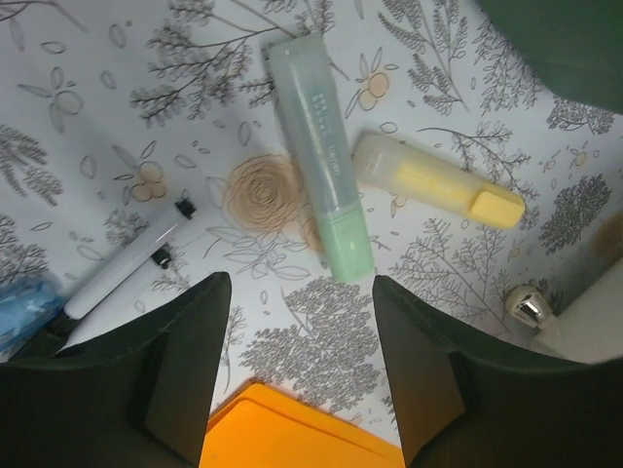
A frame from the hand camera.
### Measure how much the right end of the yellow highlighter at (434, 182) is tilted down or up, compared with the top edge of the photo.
22° down

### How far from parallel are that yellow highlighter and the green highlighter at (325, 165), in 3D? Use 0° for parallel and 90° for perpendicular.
51°

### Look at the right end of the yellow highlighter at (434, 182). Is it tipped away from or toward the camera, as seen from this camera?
Away from the camera

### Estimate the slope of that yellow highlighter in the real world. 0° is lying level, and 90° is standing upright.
5°

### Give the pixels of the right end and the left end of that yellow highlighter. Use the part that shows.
(520, 217) and (355, 150)

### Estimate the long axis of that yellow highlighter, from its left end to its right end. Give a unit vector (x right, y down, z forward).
[0.88, 0.24, 0.42]

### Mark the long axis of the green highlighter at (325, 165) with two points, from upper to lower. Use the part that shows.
(291, 40) and (356, 279)

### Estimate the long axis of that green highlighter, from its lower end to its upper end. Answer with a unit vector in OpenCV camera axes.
[-0.27, -0.86, -0.42]

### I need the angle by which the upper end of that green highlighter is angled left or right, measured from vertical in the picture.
15° left

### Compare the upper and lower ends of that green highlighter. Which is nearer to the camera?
The upper end

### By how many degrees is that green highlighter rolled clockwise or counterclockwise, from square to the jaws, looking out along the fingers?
18° counterclockwise

